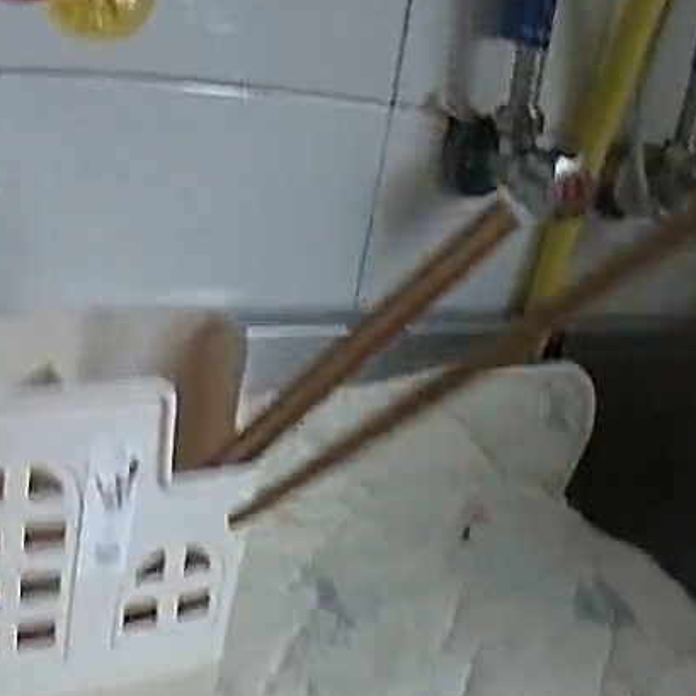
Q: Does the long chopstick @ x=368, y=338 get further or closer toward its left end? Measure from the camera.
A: further
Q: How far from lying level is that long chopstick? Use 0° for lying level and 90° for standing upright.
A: 54 degrees
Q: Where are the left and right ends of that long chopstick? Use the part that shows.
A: x=218, y=471 and x=517, y=207
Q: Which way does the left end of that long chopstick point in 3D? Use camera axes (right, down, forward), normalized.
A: [-0.73, 0.65, 0.20]
